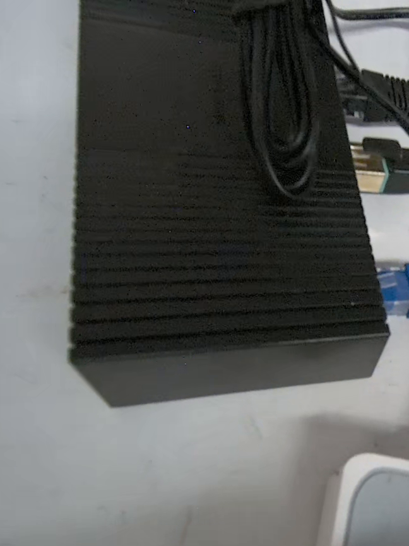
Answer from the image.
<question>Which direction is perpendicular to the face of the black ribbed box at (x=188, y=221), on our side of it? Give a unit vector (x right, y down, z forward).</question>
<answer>[-0.08, -0.52, -0.85]</answer>
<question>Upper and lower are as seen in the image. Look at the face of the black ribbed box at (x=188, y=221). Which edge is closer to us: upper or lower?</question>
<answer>the lower edge</answer>
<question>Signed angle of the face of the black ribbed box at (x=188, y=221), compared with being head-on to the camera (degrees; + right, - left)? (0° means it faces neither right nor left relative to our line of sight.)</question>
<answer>-6</answer>
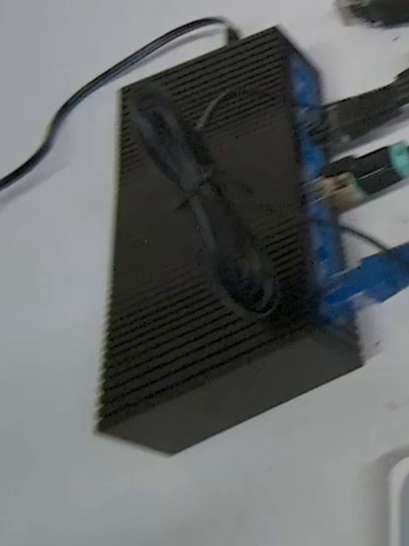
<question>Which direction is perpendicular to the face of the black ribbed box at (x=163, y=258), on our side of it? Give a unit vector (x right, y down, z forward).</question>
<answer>[-0.45, -0.52, -0.73]</answer>
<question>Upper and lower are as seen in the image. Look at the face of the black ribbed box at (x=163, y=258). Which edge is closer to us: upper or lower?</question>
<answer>the lower edge</answer>
